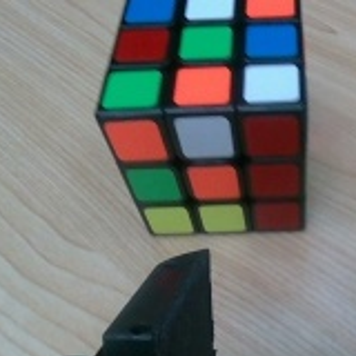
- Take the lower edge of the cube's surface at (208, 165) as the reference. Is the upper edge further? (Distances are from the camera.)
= No
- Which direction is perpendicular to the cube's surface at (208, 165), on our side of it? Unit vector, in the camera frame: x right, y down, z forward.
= [-0.11, 0.75, -0.65]
